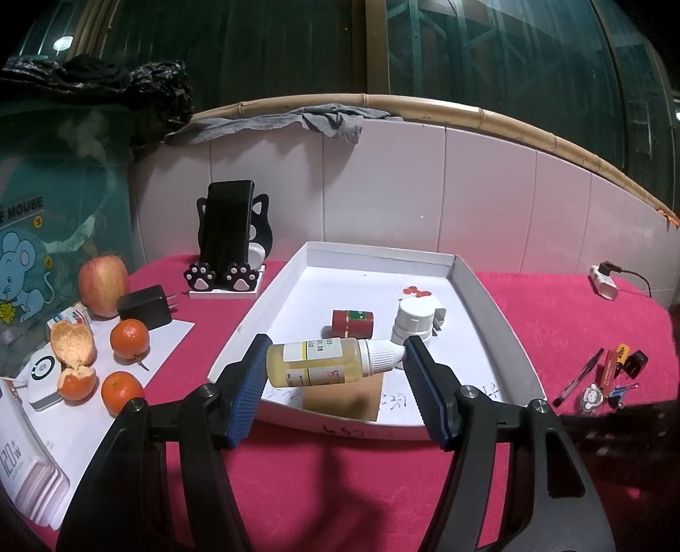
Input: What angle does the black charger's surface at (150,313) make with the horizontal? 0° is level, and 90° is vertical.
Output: 87 degrees
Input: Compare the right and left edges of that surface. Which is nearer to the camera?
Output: Left
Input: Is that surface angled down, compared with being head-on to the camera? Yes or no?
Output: Yes
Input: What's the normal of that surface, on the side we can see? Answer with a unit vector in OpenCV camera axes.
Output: x=0.72, y=0.27, z=-0.64
